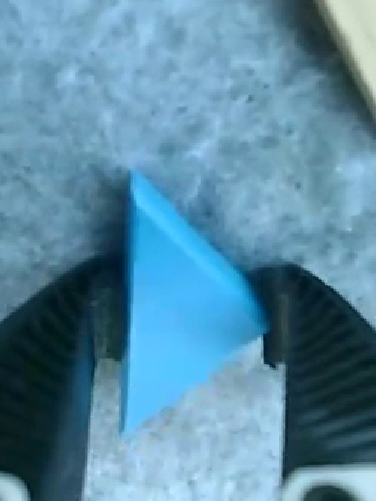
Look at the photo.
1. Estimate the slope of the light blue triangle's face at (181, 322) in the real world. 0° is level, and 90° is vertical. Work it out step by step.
Normal (right, down, forward): (0.05, 0.52, -0.85)
Up: (0.02, 0.50, -0.87)
Result: 2 deg.
